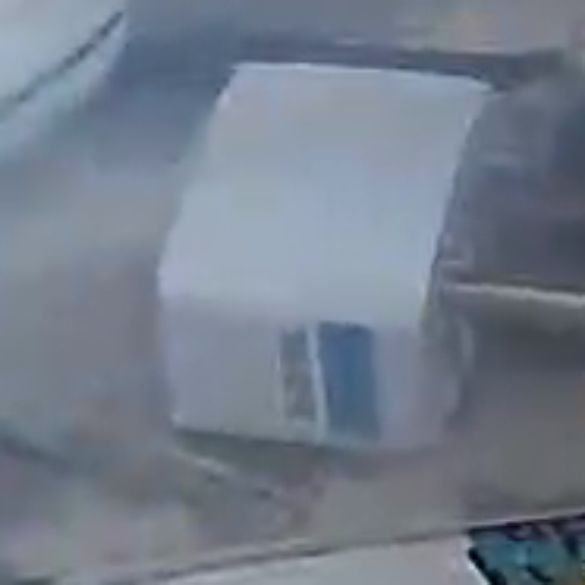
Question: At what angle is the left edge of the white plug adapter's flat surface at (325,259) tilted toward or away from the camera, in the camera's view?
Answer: 16 degrees toward

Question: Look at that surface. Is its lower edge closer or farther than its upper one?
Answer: farther

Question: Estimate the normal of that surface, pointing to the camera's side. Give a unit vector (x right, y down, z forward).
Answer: [0.23, 0.53, -0.82]

